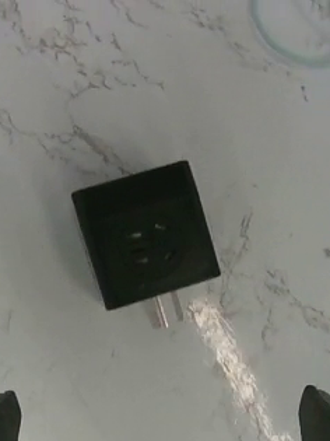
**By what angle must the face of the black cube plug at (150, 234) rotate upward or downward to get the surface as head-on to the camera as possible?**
turn it 5 deg down

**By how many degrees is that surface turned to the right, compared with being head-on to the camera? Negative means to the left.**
7

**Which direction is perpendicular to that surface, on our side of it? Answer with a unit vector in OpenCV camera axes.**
[0.14, -0.10, -0.98]

